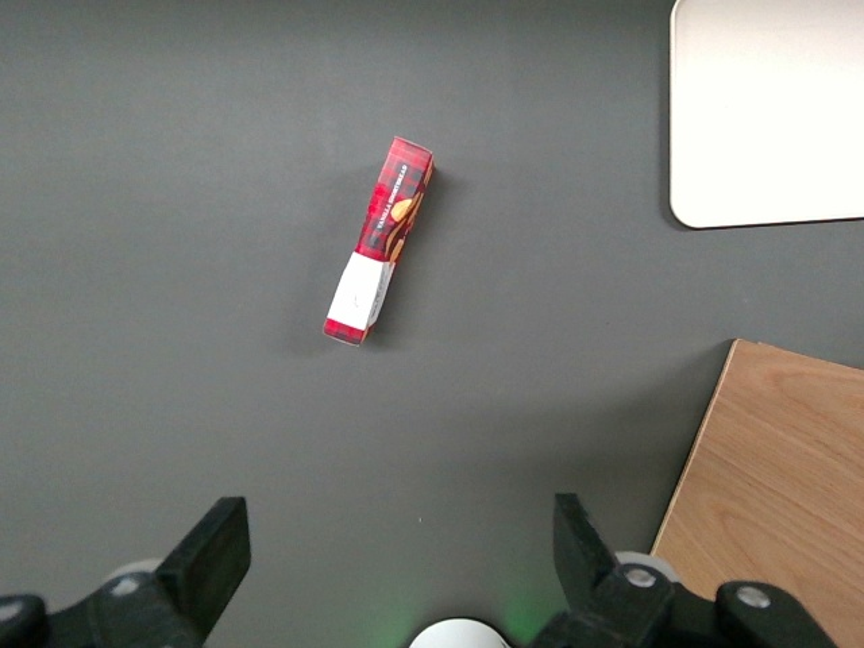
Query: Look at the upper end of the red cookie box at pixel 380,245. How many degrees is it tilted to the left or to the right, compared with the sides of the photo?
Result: To the right by 21 degrees
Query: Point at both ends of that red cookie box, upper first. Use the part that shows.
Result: 418,145 and 343,341
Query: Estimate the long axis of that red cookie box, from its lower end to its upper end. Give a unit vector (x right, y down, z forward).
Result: [0.37, -0.92, -0.12]
